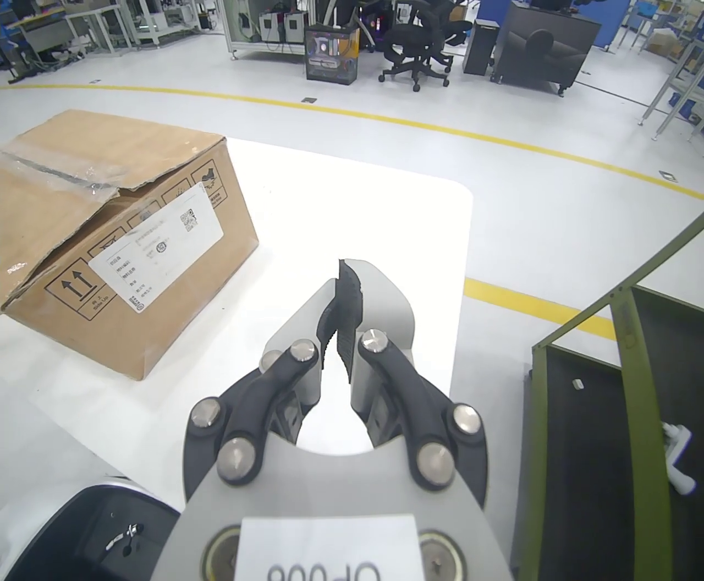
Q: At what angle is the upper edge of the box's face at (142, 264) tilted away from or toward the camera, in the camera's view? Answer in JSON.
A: {"direction": "toward", "degrees": 21}
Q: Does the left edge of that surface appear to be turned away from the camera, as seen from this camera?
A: No.
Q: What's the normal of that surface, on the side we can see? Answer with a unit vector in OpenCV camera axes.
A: (0.92, 0.34, -0.20)
